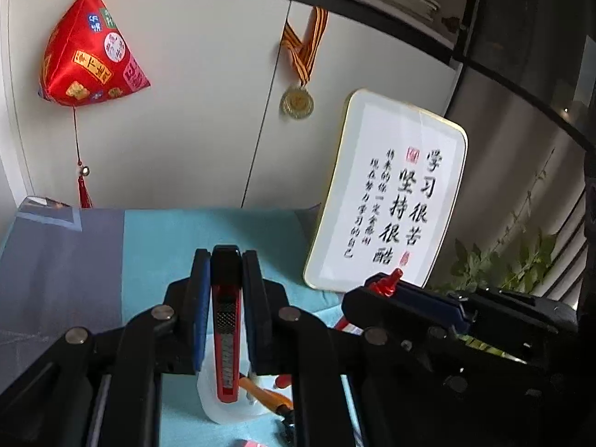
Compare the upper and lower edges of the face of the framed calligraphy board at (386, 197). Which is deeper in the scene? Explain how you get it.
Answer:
Normal (right, down, forward): (0.19, 0.31, -0.93)
Result: lower
